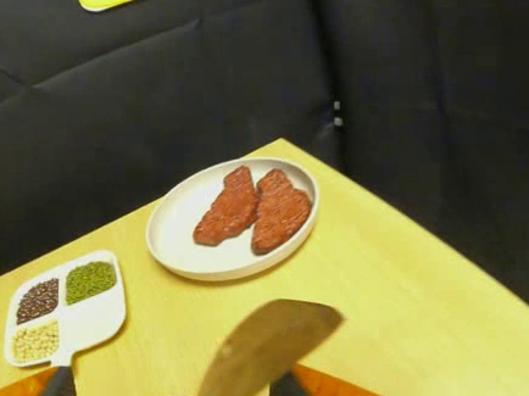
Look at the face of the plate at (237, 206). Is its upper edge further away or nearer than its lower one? further away
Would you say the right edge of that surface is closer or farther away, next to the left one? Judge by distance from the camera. closer
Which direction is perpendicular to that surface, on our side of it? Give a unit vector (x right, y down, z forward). x=-0.33, y=-0.70, z=-0.64
